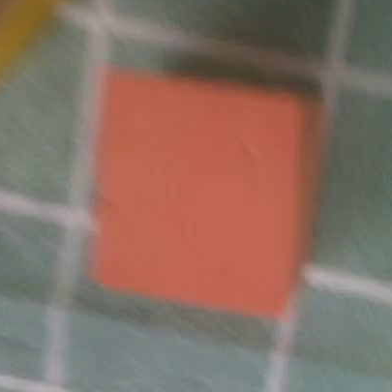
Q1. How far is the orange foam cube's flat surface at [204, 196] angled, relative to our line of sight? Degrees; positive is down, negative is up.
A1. 9

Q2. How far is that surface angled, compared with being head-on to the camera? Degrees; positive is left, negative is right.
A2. 13

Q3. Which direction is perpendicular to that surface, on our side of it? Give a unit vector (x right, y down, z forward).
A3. x=-0.23, y=0.16, z=-0.96

